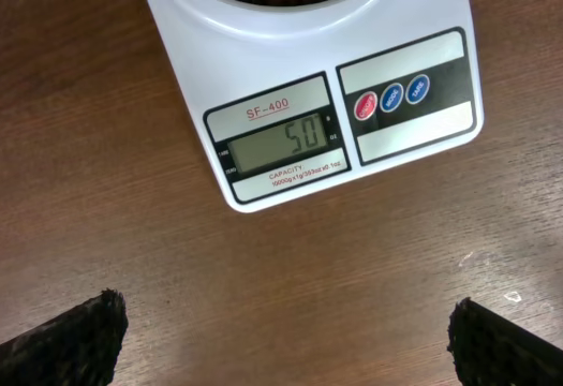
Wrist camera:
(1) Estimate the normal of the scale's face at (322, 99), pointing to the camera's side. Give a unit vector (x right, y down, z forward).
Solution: x=0.02, y=0.31, z=-0.95
